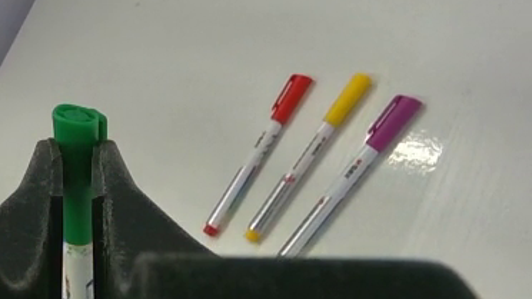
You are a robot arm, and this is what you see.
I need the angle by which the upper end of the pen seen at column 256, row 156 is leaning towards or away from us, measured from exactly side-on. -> 3° away from us
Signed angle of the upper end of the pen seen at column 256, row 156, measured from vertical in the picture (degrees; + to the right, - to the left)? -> 31
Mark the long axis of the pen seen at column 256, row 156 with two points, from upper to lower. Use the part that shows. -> column 304, row 75 and column 208, row 235
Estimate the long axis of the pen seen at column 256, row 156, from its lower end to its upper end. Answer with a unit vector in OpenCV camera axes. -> (0.50, -0.86, 0.07)
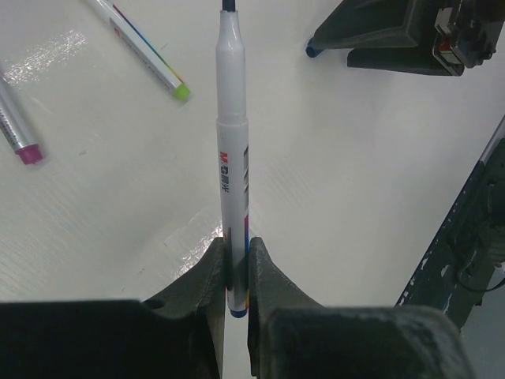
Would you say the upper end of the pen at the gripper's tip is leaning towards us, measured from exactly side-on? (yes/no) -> yes
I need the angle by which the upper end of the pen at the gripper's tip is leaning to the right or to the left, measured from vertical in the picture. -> 1° to the left
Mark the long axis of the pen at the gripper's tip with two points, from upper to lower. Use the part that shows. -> column 230, row 0 and column 237, row 317
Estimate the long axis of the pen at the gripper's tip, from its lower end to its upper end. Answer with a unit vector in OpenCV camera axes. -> (0.01, -0.85, -0.52)
